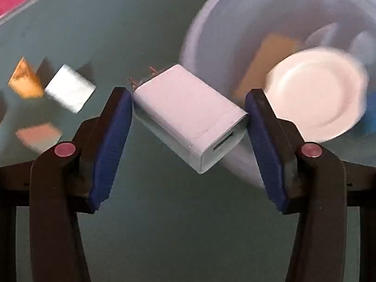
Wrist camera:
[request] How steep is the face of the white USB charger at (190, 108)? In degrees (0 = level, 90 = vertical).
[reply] 15°
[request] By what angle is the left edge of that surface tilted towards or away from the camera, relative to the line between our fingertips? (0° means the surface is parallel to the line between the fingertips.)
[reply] 7° away
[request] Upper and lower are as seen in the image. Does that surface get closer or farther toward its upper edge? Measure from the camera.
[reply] Farther
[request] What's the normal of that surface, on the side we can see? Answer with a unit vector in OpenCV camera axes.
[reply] x=-0.12, y=-0.47, z=-0.88
